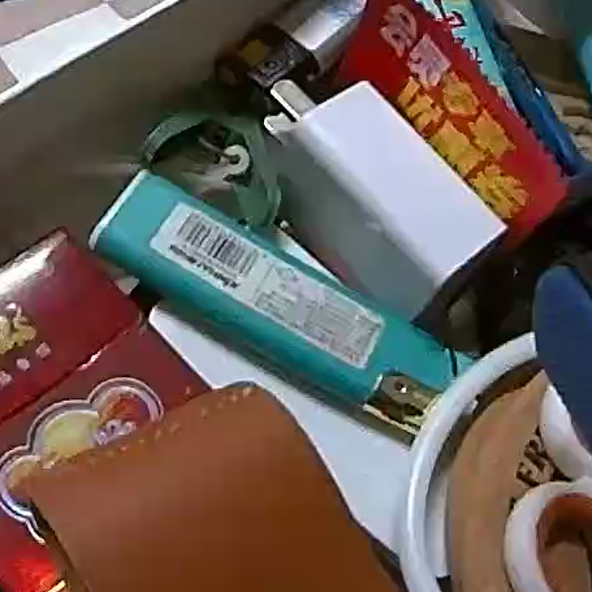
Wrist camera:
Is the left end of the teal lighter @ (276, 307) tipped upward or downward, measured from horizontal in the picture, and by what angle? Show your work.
Ends: left (114, 198); right (440, 408)
Result: 33° up

